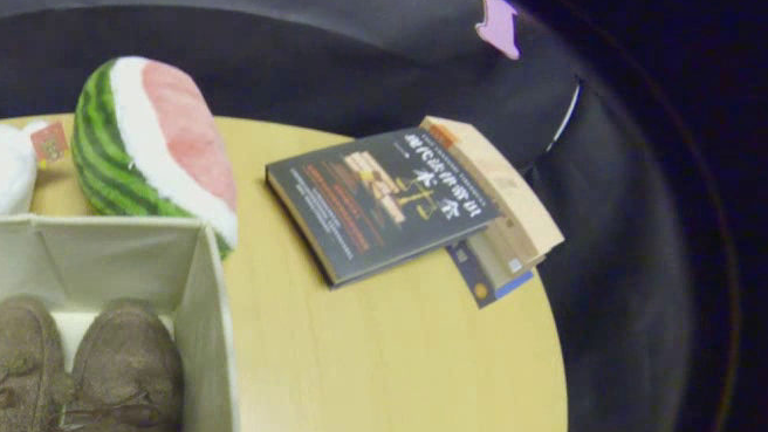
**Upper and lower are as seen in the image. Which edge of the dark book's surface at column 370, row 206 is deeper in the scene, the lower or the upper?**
Upper.

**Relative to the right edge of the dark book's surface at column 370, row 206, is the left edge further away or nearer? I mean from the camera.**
Nearer.

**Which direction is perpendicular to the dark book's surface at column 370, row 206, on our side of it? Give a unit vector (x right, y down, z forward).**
x=0.31, y=-0.52, z=-0.79

